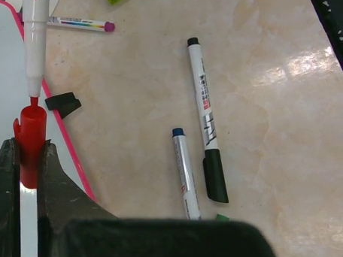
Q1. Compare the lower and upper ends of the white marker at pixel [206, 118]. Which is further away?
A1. upper

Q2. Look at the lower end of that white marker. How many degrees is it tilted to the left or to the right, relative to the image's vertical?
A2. 9° right

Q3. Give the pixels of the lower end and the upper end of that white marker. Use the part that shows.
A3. [219, 202] and [193, 37]

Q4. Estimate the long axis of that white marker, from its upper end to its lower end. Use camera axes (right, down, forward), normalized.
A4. x=0.11, y=0.98, z=-0.17

